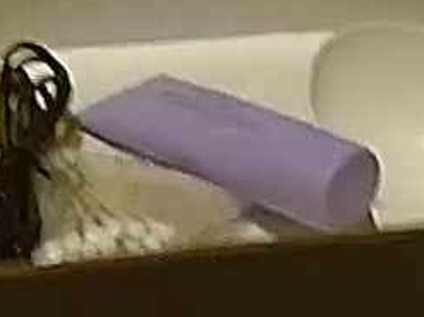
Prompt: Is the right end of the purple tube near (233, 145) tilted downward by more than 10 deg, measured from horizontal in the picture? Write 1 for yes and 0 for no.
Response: 1

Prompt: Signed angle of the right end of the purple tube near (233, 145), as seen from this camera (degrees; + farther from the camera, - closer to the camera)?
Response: -40

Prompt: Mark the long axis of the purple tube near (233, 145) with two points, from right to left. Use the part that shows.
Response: (378, 200) and (86, 94)

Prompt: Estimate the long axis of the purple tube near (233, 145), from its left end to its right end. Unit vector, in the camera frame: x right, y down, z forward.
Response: (0.72, 0.27, -0.64)

